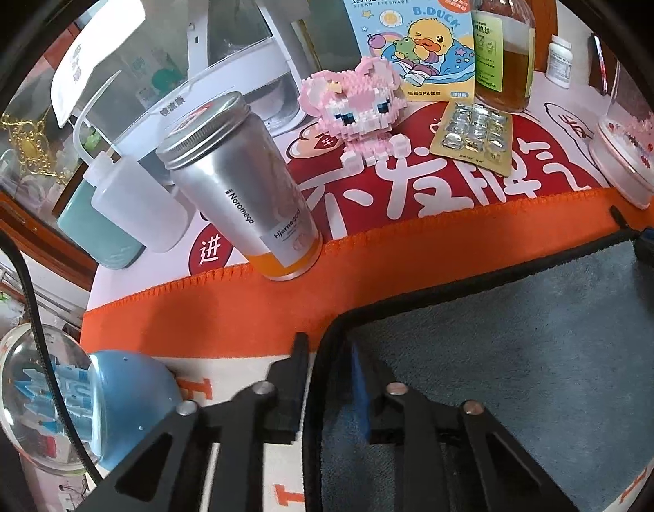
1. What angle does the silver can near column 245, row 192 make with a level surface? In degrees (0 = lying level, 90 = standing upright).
83 deg.
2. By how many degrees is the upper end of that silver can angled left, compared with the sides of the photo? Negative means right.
36
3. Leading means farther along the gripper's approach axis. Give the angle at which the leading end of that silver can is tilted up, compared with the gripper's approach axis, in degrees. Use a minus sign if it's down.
-48
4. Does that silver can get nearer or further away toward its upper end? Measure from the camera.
Nearer.
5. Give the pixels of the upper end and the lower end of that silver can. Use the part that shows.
column 189, row 113 and column 304, row 272
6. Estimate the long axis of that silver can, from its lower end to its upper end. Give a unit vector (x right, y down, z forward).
(-0.32, -0.58, -0.75)
